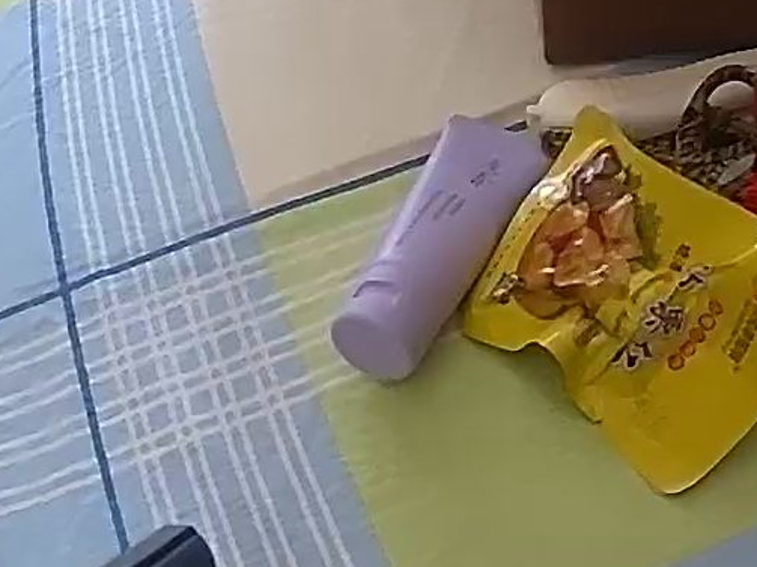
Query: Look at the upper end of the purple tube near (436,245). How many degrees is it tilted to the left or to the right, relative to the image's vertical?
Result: right by 32°
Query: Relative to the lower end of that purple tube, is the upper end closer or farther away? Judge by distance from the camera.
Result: farther away
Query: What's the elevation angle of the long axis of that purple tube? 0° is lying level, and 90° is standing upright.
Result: 11°
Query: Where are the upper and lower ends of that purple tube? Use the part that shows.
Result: (513,121) and (360,370)
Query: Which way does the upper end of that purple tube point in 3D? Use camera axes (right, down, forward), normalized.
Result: (0.43, -0.66, 0.61)
